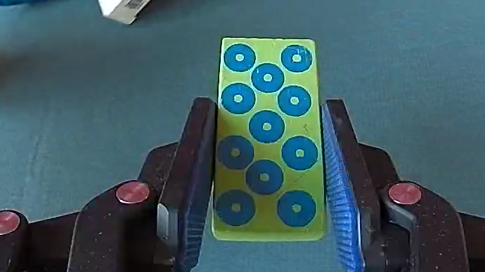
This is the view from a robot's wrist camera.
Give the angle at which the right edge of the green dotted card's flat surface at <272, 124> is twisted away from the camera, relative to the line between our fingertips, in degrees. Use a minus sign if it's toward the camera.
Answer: 2
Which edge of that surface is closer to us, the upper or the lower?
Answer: lower
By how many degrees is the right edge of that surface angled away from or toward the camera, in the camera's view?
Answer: away by 3°
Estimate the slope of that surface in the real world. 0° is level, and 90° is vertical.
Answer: 11°
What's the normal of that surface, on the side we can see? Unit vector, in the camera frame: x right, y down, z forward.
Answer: [-0.01, -0.37, -0.93]
